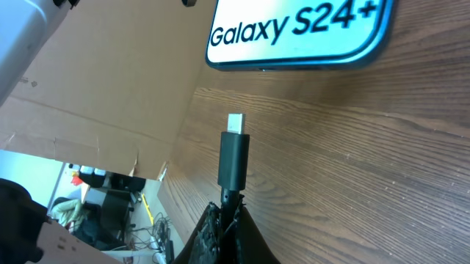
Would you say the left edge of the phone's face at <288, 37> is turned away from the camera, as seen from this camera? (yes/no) Yes
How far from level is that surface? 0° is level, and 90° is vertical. 13 degrees
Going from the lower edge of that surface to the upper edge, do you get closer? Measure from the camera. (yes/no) No
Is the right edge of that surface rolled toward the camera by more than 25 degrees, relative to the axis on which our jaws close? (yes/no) Yes
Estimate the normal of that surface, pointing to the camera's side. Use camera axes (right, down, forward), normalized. x=-0.70, y=-0.13, z=-0.70
